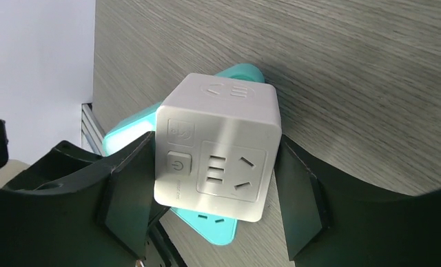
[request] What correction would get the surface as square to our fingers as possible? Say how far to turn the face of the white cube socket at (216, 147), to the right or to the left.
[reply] turn it 8 degrees to the right
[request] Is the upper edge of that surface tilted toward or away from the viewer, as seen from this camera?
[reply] toward the viewer
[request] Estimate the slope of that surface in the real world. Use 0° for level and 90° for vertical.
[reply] 42 degrees
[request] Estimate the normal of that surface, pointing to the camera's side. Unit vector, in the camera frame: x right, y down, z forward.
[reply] x=-0.12, y=0.40, z=-0.91
